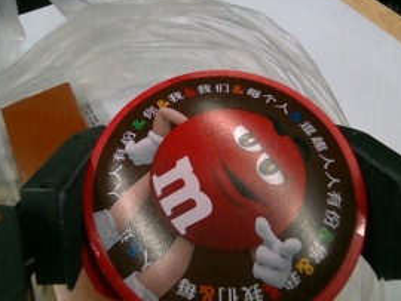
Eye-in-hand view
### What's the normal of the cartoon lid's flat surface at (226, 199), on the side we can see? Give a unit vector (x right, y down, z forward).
x=0.01, y=-0.32, z=-0.95

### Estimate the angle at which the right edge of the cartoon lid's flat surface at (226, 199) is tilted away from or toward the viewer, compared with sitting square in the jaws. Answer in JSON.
{"direction": "toward", "degrees": 2}

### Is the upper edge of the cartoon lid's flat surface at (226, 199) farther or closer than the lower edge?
farther

